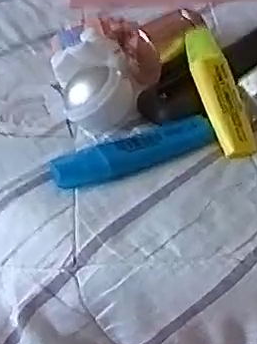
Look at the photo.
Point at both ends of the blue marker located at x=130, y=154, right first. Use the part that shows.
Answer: x=209, y=126 and x=50, y=178
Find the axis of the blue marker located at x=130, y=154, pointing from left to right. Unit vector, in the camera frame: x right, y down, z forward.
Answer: [0.88, -0.32, 0.34]
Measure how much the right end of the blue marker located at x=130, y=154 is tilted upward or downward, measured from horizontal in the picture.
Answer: Upward by 18 degrees
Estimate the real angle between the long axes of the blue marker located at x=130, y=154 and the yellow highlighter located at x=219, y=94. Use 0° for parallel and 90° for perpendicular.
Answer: 79 degrees
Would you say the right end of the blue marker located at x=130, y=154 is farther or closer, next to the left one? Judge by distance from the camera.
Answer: Farther
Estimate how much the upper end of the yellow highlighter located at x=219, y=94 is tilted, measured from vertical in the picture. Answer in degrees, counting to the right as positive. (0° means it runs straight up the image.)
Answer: -22
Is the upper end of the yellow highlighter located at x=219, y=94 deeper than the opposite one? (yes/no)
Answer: Yes
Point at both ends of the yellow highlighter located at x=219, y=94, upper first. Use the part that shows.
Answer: x=193, y=29 and x=245, y=157
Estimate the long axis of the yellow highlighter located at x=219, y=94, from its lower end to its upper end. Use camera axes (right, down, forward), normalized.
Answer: [-0.24, -0.91, 0.34]
